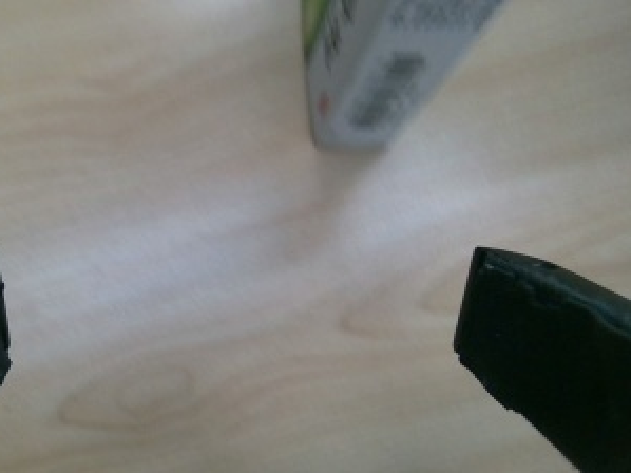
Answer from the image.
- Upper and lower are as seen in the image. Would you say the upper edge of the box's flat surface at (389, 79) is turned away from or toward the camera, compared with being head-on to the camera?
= Toward.
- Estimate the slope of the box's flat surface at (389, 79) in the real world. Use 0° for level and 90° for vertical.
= 90 degrees.
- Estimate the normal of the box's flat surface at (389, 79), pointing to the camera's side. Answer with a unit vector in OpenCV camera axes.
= [0.03, 0.94, -0.35]
